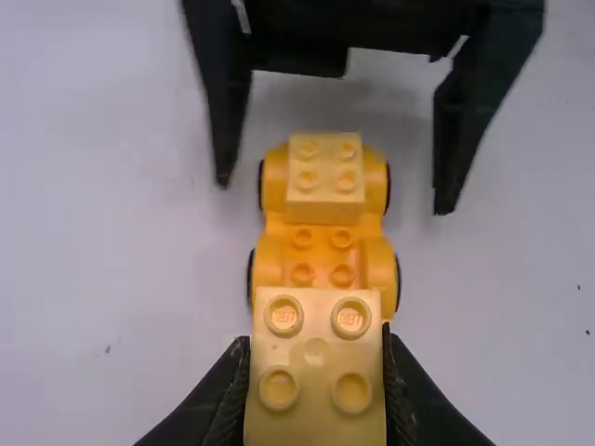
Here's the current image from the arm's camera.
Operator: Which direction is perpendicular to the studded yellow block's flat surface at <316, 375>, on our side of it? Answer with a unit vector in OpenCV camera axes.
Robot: (-0.08, -0.39, -0.92)
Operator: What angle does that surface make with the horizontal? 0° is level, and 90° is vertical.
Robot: 7 degrees.
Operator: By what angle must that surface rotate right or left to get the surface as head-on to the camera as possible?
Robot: Turn it 2 degrees right.
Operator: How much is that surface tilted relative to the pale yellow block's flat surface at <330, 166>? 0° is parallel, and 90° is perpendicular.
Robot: 5 degrees.
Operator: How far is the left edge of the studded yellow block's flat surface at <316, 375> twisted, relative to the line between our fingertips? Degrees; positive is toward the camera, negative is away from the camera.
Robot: -3
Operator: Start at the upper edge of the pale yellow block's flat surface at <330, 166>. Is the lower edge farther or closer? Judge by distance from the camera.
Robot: Closer.
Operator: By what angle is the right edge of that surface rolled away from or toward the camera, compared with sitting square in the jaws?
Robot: 1 degree toward.
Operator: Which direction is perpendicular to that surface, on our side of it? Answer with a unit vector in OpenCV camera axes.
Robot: (-0.05, -0.47, -0.88)
